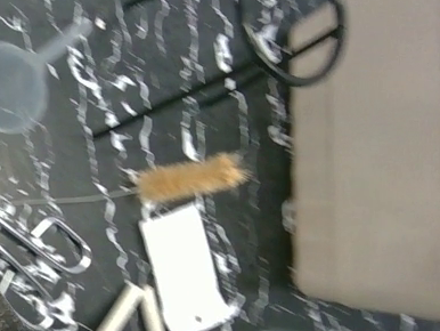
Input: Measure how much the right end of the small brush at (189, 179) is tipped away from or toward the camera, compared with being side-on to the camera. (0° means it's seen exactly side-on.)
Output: 39° away from the camera
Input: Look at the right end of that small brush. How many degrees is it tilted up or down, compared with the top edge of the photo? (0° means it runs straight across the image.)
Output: 11° up
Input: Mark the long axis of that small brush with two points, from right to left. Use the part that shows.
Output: (248, 168) and (135, 189)
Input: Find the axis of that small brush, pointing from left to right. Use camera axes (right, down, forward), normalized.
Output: x=0.73, y=-0.12, z=0.67
